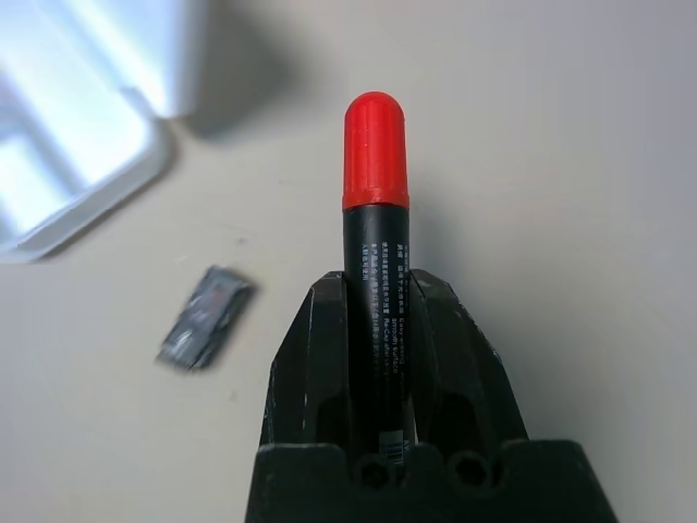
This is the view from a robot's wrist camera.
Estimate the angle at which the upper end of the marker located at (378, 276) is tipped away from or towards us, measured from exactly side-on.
Away by 7°
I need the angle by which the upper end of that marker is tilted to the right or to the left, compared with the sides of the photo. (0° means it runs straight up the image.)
Left by 2°
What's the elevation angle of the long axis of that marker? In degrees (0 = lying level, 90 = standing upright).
3°
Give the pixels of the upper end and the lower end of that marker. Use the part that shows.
(372, 92) and (384, 464)
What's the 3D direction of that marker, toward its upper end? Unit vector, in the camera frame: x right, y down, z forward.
x=-0.02, y=-0.99, z=0.13
